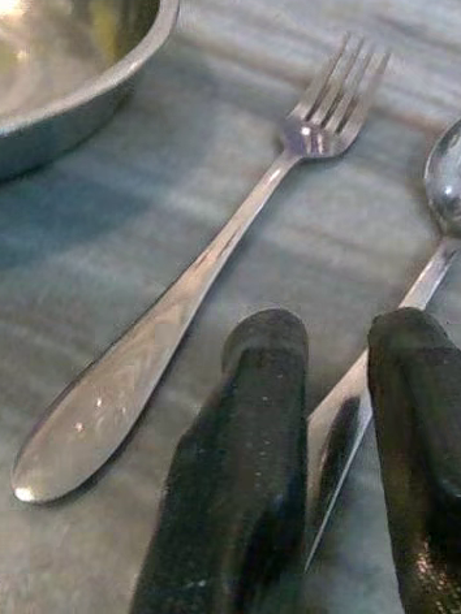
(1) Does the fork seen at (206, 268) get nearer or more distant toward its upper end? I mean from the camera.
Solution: more distant
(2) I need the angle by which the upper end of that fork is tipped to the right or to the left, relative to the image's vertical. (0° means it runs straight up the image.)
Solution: 38° to the right
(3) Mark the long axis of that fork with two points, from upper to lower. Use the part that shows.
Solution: (380, 45) and (24, 502)
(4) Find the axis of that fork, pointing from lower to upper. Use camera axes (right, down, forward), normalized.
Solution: (0.49, -0.70, 0.52)
